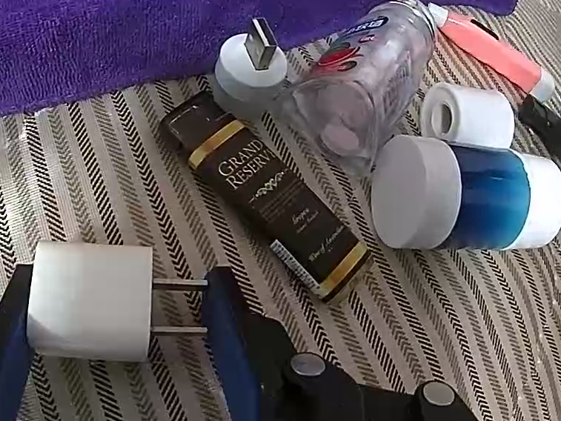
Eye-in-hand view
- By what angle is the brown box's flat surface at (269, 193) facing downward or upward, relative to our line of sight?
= 25 deg upward
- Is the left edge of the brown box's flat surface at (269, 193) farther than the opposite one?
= no
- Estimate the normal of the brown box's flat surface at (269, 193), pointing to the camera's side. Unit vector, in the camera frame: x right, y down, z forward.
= x=0.28, y=-0.38, z=-0.88
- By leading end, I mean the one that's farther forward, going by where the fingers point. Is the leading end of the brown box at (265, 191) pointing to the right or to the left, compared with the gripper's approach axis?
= to the left
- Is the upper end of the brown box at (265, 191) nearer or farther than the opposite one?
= farther
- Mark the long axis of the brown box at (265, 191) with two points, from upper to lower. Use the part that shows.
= (178, 102) and (347, 284)
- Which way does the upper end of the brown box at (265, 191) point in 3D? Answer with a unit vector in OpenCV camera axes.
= x=-0.68, y=-0.73, z=0.09
